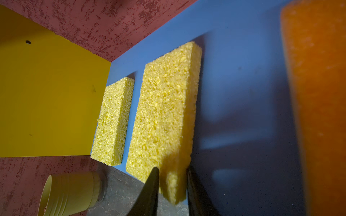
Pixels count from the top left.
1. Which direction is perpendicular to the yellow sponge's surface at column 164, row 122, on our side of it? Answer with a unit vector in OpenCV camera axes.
[-0.65, -0.25, -0.72]
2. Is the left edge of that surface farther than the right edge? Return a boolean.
True
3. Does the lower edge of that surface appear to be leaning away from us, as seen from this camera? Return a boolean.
False
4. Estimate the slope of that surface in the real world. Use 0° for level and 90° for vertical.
2°.
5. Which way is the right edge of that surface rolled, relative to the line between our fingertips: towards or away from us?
Towards.
